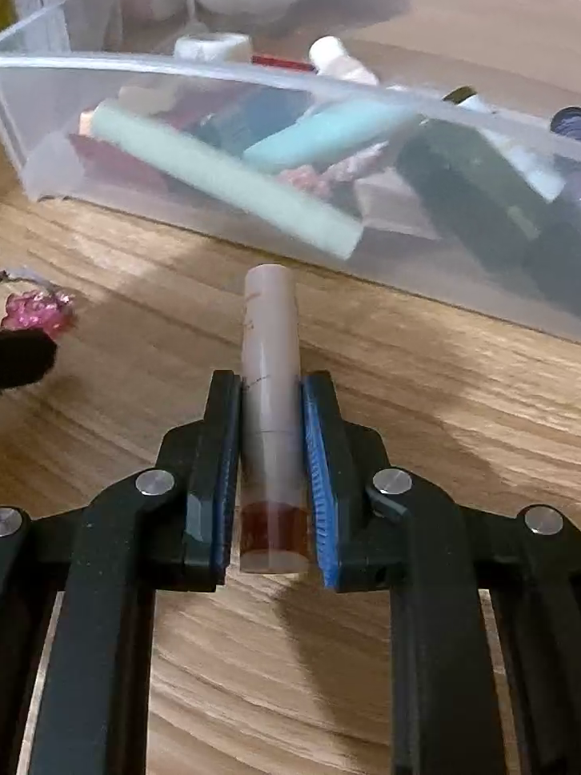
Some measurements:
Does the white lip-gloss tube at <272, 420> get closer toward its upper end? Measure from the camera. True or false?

false

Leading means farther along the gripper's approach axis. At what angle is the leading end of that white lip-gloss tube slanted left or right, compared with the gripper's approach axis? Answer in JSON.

{"direction": "left", "degrees": 1}

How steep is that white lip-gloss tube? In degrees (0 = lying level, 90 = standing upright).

3 degrees

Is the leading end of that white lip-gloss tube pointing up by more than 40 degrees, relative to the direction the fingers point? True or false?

false

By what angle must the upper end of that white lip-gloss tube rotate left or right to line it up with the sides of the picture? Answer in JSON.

{"turn": "right", "degrees": 2}

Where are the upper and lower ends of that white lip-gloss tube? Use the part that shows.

<267, 264> and <276, 575>

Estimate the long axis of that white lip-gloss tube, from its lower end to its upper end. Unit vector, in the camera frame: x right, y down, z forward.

(-0.05, -0.86, 0.51)

